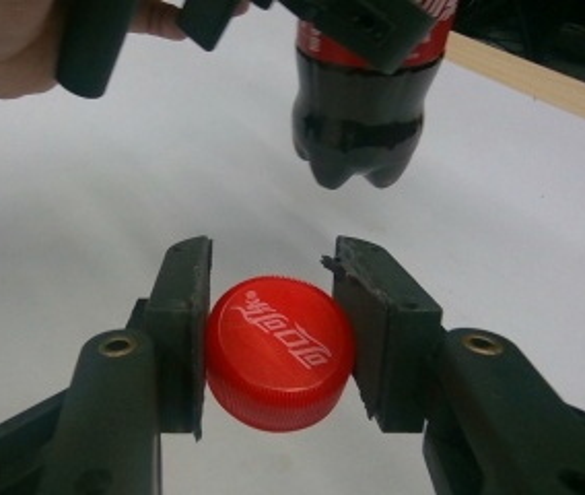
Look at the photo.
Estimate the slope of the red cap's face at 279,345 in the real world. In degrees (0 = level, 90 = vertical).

7 deg

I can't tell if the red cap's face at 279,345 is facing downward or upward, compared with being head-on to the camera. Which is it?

Up

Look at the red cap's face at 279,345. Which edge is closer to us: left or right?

Left

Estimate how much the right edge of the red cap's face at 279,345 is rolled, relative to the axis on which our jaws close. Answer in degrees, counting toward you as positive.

-4

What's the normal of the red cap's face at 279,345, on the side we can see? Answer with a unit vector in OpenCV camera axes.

(0.18, -0.66, -0.73)

